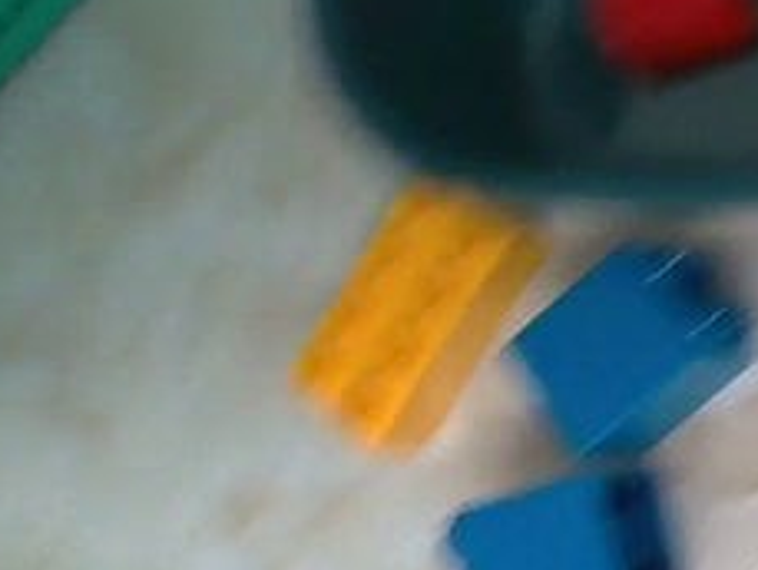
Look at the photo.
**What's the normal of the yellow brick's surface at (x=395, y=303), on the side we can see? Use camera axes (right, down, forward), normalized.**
[-0.57, -0.07, -0.82]

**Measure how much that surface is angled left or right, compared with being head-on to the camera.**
left by 34°

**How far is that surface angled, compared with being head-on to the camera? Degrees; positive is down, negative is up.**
-4

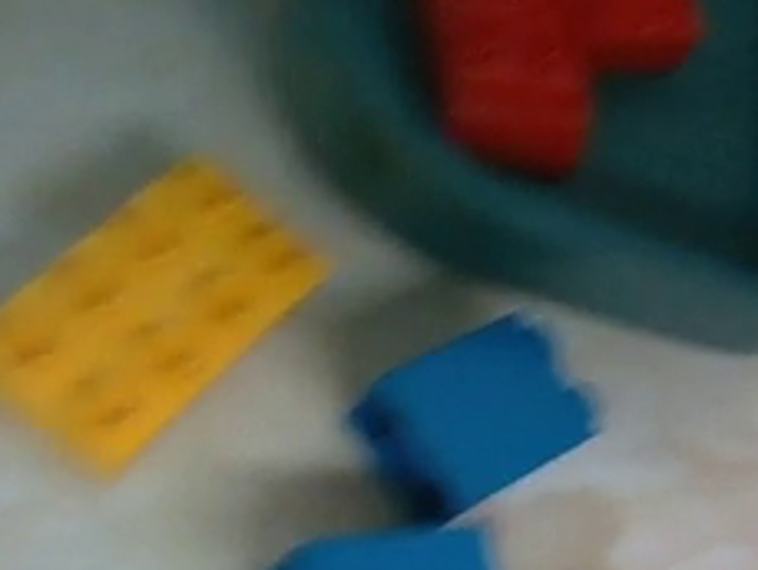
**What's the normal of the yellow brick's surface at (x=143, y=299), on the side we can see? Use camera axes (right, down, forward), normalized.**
[0.31, -0.30, -0.90]

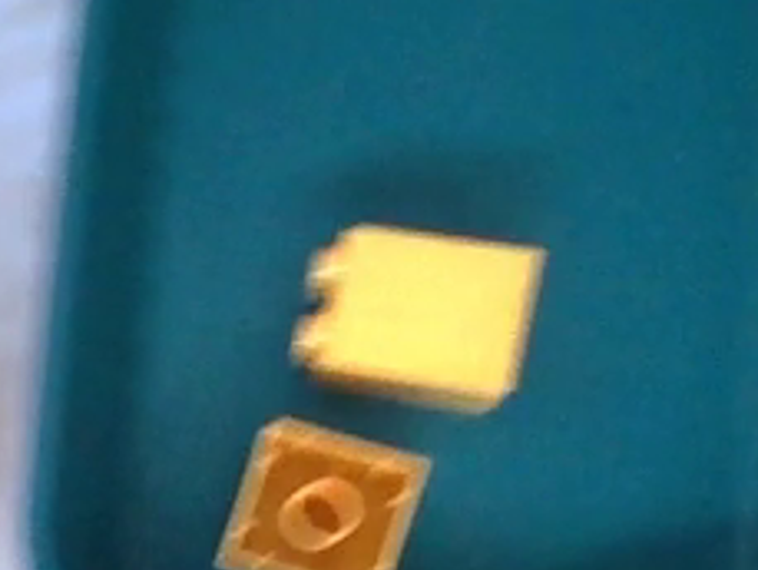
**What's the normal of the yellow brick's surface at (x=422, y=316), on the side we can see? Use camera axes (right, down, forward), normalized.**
[0.04, -0.23, -0.97]

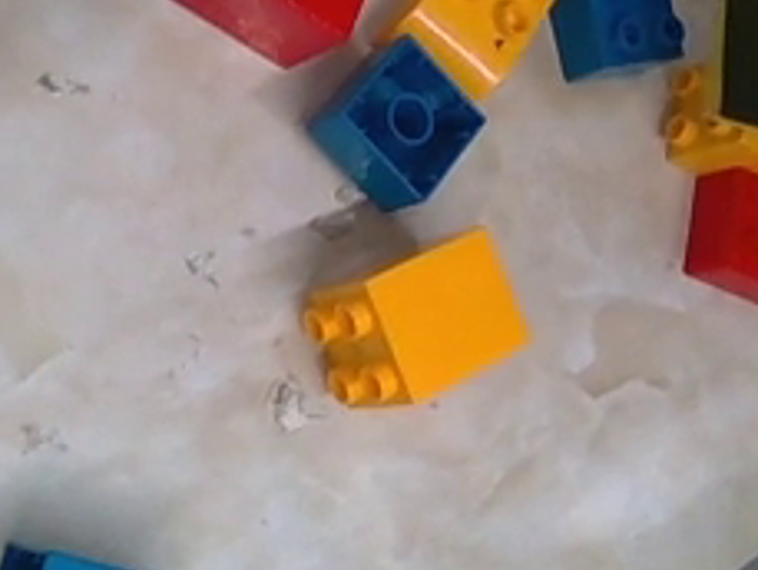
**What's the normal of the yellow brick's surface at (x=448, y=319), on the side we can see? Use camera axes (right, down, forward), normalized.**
[0.50, -0.09, -0.86]

